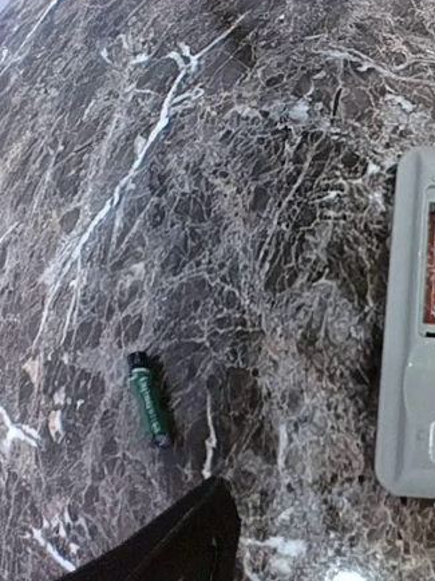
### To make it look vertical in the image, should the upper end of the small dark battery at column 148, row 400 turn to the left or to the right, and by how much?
Turn it right by 17°

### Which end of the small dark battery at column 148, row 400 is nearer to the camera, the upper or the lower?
Lower

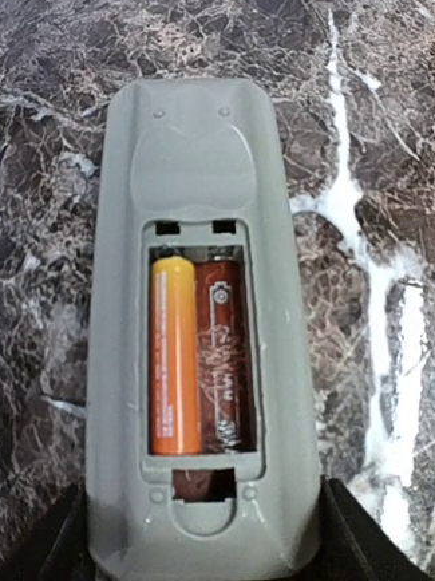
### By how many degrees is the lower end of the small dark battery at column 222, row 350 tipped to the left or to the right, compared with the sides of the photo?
Right by 3°

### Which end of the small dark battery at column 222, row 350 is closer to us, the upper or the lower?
Lower

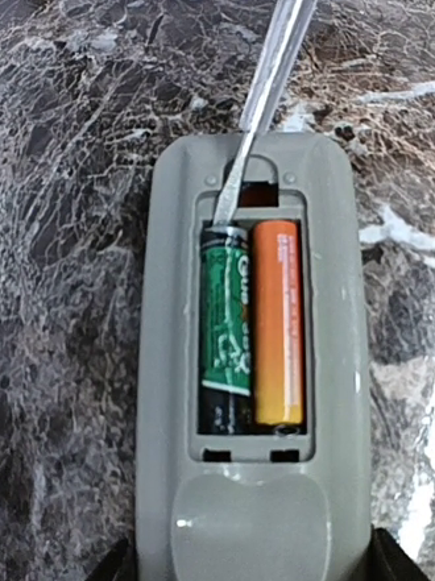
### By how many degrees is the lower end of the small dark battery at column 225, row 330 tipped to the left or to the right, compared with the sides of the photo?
Right by 1°

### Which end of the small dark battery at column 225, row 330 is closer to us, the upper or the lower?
Lower

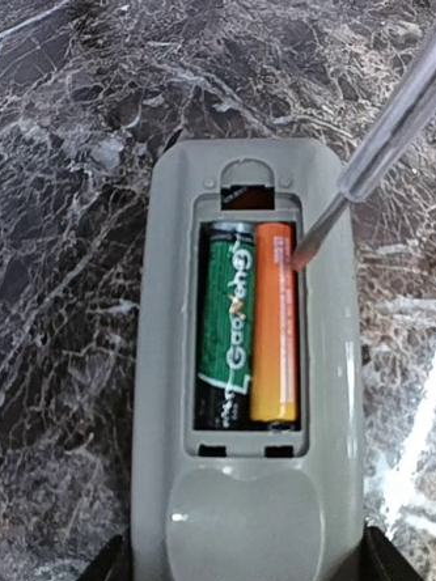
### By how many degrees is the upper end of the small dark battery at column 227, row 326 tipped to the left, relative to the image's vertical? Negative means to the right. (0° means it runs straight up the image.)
-5

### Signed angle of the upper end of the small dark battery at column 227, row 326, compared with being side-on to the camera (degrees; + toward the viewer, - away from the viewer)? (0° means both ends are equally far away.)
-13

